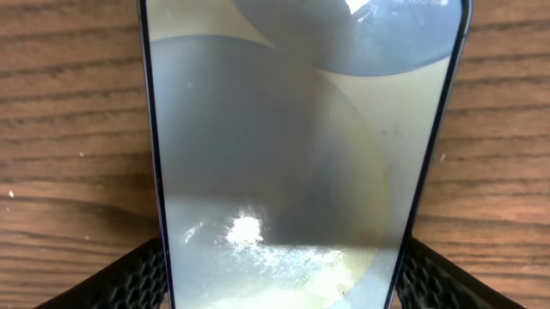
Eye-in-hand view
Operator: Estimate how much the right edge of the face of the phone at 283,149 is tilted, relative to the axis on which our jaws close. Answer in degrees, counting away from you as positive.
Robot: -1
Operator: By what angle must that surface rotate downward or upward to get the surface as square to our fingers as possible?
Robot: Turn it down by 6°.
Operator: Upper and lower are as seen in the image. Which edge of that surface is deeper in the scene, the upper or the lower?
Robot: Lower.
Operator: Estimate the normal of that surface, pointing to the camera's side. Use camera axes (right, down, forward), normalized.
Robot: [-0.02, 0.34, -0.94]
